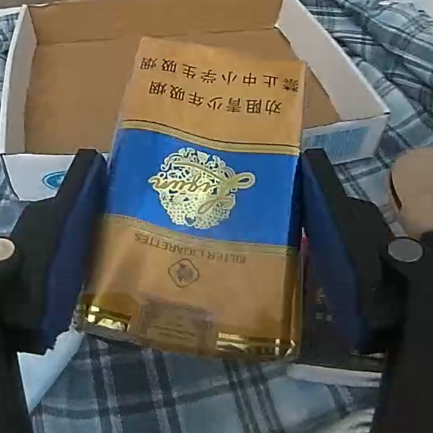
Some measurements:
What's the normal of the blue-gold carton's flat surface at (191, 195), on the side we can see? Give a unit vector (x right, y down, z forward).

[0.11, -0.35, -0.93]

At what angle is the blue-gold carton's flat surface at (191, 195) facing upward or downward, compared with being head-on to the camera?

23 deg up

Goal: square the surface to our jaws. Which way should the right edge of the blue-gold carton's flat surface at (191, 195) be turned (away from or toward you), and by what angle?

turn it 4 deg toward me

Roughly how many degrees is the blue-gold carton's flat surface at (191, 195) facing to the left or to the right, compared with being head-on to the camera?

4 deg right

